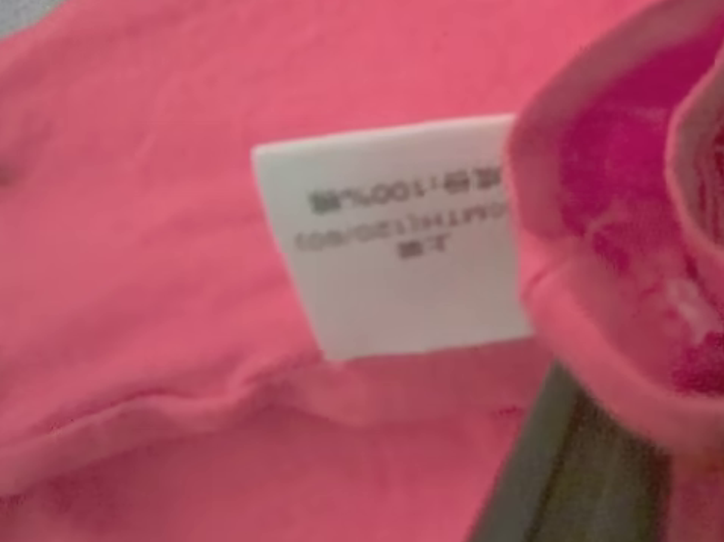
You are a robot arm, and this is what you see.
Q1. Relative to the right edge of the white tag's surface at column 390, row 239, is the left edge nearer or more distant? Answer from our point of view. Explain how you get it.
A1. Normal (right, down, forward): (-0.19, 0.60, -0.78)
Result: More distant

